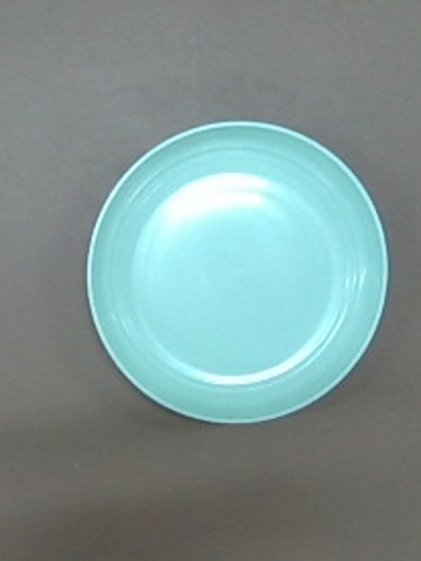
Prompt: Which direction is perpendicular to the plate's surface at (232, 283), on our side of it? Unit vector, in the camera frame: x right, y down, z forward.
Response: [0.10, 0.05, -0.99]

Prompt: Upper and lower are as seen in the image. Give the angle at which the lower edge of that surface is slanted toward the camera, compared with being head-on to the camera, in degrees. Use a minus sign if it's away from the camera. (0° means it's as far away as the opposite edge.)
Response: -3

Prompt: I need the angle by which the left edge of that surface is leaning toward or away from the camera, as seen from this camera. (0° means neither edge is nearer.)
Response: Toward the camera by 7 degrees.

